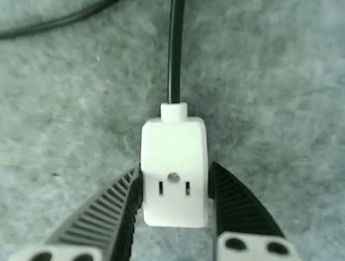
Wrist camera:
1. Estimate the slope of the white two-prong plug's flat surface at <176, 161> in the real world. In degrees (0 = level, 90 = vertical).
17°
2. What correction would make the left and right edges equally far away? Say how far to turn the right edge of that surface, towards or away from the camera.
turn it away from the camera by 8°
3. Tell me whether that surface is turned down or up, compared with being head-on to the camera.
down
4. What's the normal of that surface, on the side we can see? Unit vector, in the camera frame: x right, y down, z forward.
(-0.14, 0.11, -0.98)
